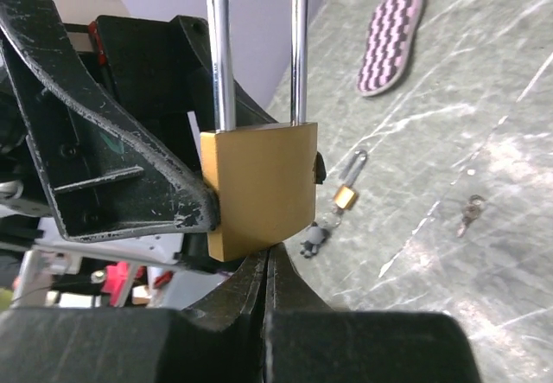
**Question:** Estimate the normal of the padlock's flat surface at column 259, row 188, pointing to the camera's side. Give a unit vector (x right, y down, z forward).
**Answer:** (0.67, 0.12, -0.73)

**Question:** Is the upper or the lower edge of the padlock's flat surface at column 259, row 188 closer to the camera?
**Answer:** upper

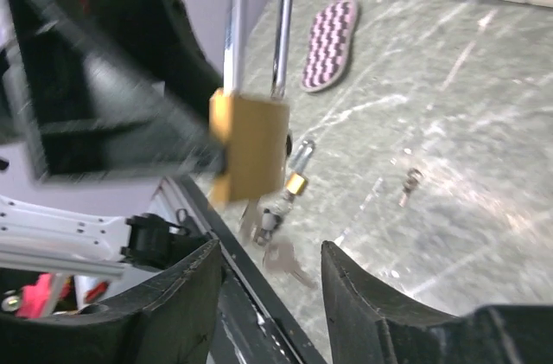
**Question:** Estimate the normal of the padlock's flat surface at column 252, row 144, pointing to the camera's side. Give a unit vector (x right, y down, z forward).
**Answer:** (0.83, 0.08, -0.55)

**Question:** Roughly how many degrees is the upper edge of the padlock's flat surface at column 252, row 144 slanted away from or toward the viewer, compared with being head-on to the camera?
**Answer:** 1° toward

